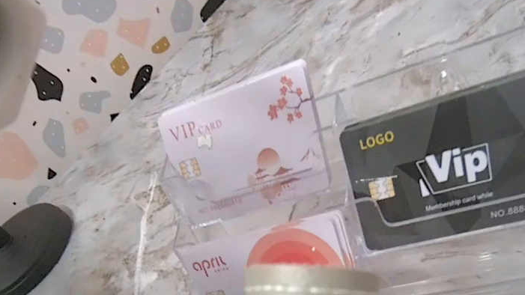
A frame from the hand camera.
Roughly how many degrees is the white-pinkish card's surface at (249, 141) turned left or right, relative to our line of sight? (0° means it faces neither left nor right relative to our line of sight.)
Left by 25 degrees.

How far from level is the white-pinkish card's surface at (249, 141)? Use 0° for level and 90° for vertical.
54 degrees.

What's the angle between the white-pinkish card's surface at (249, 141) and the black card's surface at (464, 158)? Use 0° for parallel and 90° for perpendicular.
8 degrees.

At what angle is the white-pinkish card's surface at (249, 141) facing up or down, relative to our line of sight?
Down by 4 degrees.

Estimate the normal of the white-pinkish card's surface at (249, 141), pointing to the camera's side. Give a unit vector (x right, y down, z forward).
[-0.40, 0.06, -0.91]

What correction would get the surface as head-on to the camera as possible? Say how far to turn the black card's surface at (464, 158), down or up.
Turn it up by 12 degrees.

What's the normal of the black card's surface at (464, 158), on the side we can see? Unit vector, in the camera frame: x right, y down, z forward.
[-0.35, 0.20, -0.92]

